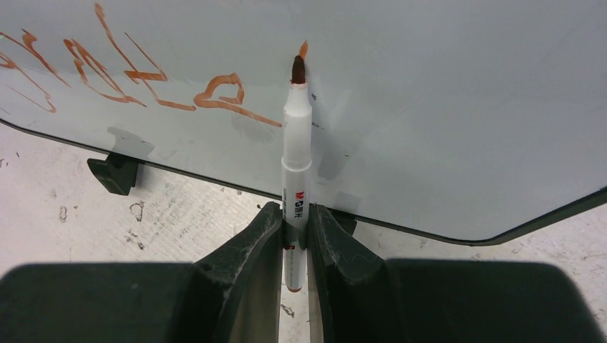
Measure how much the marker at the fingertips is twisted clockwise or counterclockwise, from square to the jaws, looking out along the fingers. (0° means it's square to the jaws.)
1° CW.
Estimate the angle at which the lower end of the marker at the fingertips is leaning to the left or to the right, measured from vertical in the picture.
1° left.
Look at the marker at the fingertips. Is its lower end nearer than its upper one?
No.
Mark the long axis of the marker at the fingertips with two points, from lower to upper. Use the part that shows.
(293,291) and (298,42)
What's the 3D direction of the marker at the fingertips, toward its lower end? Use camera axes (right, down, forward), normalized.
[-0.03, 0.77, 0.64]
